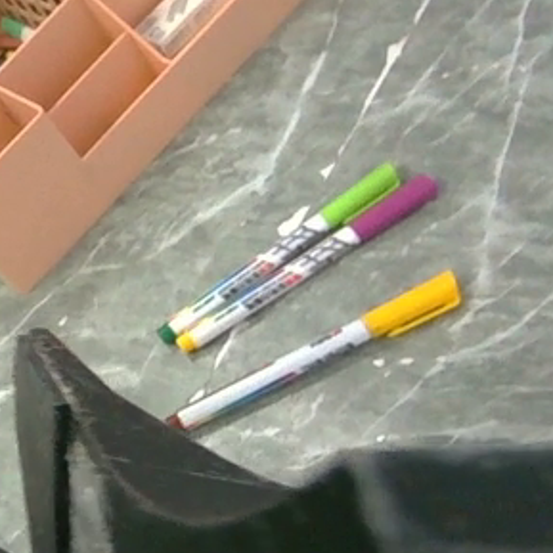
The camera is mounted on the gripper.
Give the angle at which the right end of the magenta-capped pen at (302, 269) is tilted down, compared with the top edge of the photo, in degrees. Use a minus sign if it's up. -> -34
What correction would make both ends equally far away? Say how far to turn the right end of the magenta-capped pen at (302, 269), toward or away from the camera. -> Turn it 5° toward the camera
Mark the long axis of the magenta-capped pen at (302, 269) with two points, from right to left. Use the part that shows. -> (435, 180) and (181, 349)
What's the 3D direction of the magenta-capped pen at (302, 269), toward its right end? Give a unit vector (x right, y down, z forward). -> [0.81, -0.58, 0.07]
